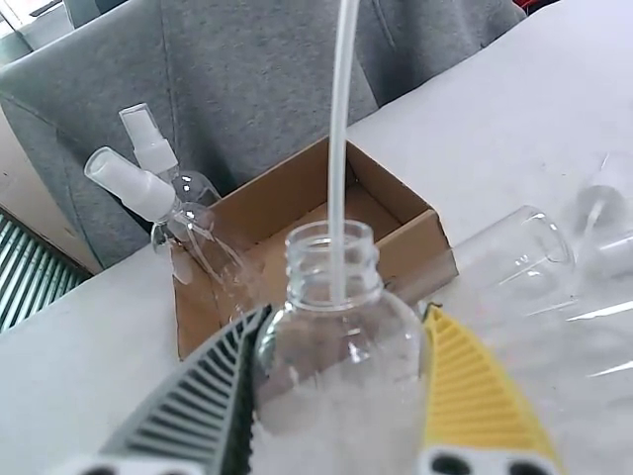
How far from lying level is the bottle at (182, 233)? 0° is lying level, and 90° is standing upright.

82°.

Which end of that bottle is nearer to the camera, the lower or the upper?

The upper end.

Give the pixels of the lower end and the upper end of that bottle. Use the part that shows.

(254, 310) and (102, 147)

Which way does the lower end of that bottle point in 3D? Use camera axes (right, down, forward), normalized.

(0.37, 0.62, 0.70)

